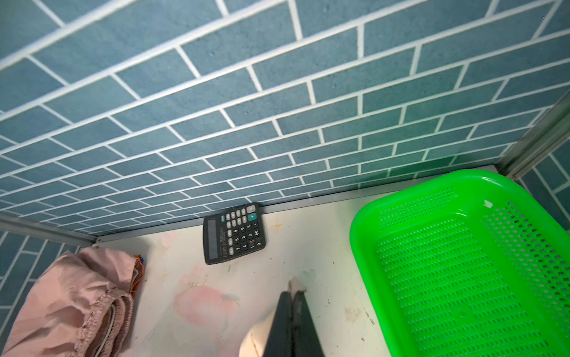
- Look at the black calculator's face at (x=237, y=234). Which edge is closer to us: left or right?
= The right edge.
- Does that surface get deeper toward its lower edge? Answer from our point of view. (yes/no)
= No.
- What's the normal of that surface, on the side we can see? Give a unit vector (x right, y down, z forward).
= (-0.16, -0.49, -0.86)
